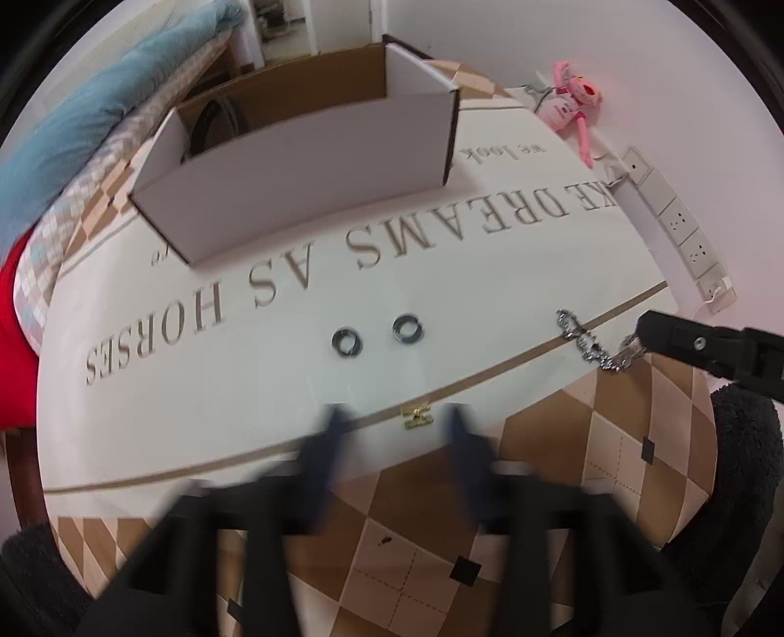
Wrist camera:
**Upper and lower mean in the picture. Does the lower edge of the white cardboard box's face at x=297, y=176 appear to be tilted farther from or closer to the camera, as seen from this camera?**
farther from the camera

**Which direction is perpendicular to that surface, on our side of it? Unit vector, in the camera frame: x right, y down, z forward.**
x=0.32, y=0.87, z=-0.38

